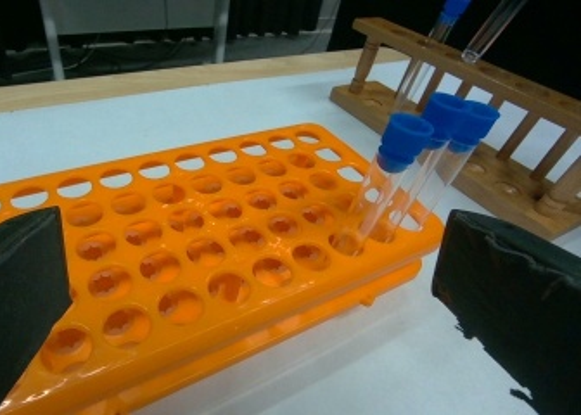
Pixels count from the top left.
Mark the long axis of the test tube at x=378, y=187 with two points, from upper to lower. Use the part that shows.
x=417, y=117 and x=342, y=252
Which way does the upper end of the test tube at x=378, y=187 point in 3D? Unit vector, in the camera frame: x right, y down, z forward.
(0.23, -0.69, -0.69)
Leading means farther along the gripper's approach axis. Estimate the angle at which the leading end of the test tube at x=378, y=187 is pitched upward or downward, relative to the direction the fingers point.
Down by 61°
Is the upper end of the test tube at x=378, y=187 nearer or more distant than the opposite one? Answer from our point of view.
Nearer
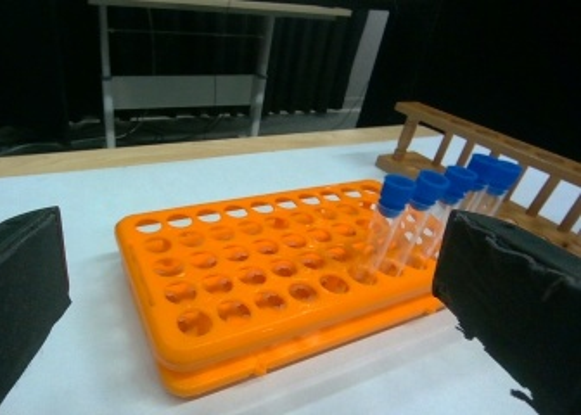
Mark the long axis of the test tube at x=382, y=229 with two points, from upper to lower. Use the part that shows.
x=402, y=175 and x=361, y=282
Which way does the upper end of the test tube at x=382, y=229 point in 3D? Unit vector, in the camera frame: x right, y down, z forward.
(0.16, -0.82, -0.55)
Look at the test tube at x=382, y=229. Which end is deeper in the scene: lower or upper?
Lower
